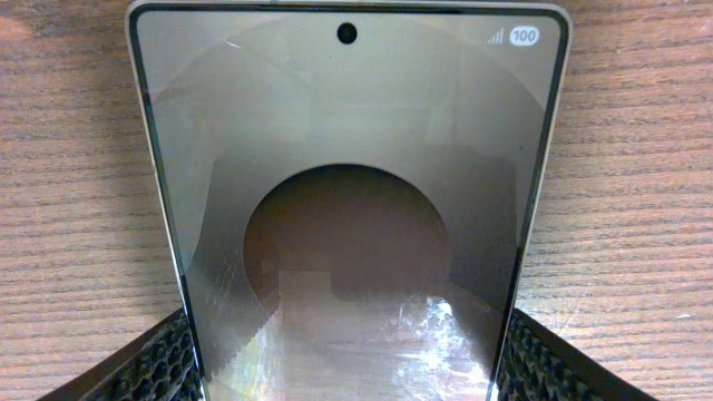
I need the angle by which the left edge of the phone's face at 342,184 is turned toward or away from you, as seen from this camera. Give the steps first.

Normal (right, down, forward): [0.00, 0.41, -0.91]
Result: away from me by 2°

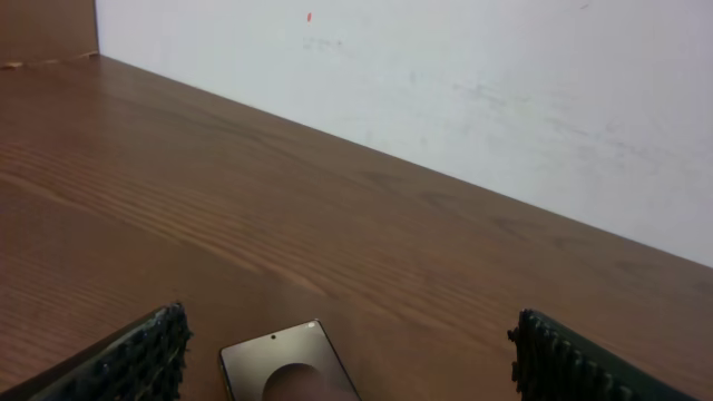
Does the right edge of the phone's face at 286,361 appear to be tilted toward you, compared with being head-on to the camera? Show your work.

Normal (right, down, forward): [0.27, -0.77, -0.58]
Result: no

